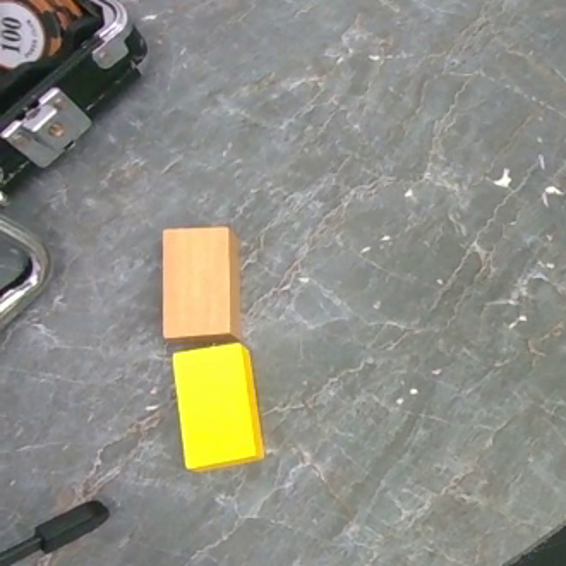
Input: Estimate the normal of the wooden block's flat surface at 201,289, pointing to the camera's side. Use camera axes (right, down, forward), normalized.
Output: (-0.22, -0.34, -0.91)
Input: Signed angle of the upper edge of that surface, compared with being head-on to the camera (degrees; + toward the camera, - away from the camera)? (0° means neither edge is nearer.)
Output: -20
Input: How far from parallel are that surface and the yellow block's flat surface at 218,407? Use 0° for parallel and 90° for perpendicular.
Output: 1 degree.
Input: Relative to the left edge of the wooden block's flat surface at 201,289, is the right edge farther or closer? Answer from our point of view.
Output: Closer.
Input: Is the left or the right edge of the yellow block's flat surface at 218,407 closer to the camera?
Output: The right edge.
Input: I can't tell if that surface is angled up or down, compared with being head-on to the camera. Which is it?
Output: Up.
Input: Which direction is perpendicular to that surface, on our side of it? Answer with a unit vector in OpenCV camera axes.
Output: (-0.21, -0.34, -0.92)
